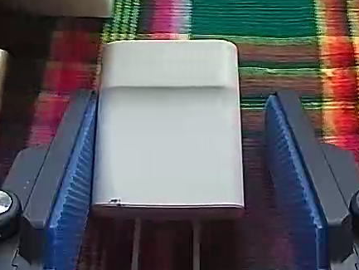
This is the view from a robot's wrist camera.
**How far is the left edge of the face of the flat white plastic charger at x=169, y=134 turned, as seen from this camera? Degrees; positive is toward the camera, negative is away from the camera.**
-3

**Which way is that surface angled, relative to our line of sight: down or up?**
Up

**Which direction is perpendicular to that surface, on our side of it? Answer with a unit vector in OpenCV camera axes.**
x=-0.03, y=-0.27, z=-0.96

